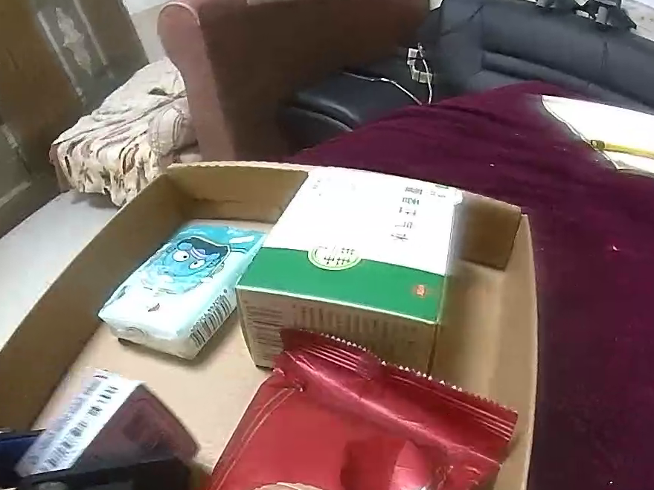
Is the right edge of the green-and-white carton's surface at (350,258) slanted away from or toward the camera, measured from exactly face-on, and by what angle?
toward by 1°
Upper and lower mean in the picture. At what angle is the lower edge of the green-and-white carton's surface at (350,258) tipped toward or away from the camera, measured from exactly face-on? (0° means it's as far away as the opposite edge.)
toward by 53°
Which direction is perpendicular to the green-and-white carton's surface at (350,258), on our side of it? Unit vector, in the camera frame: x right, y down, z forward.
[-0.05, -0.82, -0.58]
